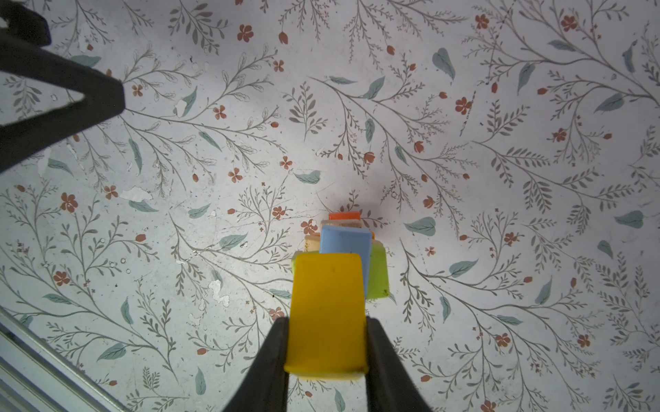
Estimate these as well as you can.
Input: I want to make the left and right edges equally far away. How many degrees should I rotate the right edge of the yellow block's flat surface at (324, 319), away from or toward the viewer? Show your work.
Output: Normal (right, down, forward): [-0.02, -0.64, -0.77]
Result: turn it 2° away from the viewer
